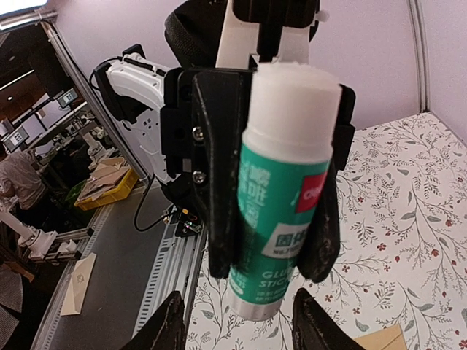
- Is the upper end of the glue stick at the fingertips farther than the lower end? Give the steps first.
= Ends: upper (297, 63); lower (250, 320)
Axis, lower to upper (right, down, forward): [0.08, -0.90, -0.43]
Result: nope
